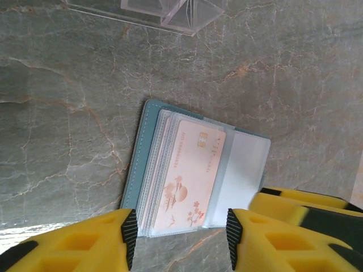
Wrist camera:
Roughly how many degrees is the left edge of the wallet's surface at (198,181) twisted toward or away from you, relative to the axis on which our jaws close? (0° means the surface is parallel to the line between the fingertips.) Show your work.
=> Normal (right, down, forward): [0.62, 0.16, -0.77]
Line between the fingertips: [1.00, -0.02, -0.01]
Result: Toward me by 39°.
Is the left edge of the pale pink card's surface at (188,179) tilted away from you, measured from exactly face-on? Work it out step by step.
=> Normal (right, down, forward): [0.62, 0.16, -0.77]
Result: Nope.
